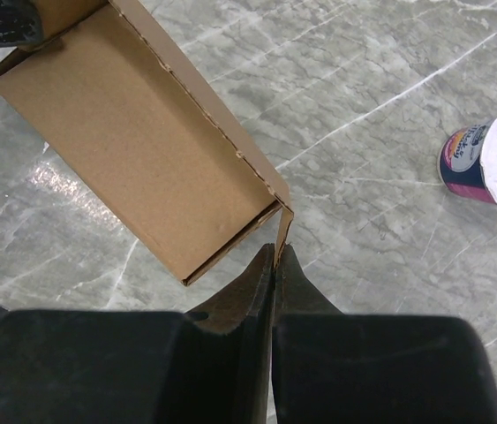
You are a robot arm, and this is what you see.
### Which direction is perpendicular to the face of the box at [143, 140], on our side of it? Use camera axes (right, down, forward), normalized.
(0.09, 0.09, -0.99)

